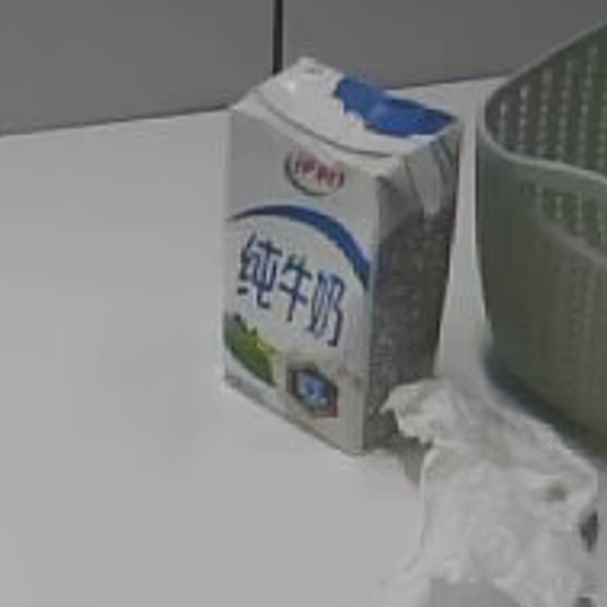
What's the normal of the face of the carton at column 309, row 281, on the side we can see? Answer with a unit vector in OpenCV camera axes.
[-0.68, 0.36, -0.64]
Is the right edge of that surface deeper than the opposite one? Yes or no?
no
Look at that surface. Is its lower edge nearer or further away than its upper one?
further away
